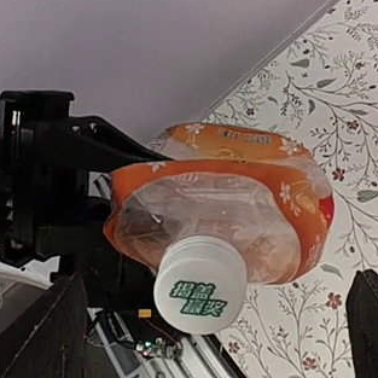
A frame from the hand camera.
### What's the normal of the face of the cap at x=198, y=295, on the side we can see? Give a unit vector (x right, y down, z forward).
(-0.08, 0.26, -0.96)

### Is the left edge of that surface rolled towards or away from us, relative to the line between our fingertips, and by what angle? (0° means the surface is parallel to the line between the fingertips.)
Away from us by 2°.

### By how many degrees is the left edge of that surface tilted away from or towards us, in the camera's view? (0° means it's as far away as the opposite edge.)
Away from us by 4°.

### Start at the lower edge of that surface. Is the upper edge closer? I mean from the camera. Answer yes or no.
Yes.

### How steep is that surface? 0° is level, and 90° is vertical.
47°.

